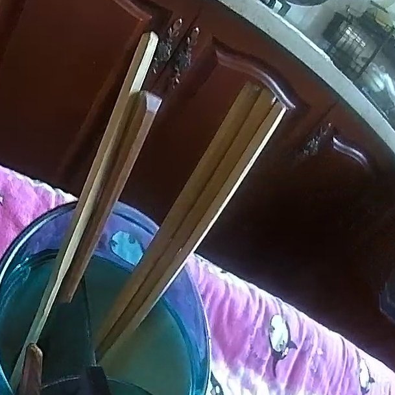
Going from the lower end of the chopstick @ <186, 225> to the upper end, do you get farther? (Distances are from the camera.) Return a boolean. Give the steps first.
Ends: upper <267, 89>; lower <95, 357>
Axis, lower to upper (right, down, forward): (0.54, -0.84, -0.08)
Result: False
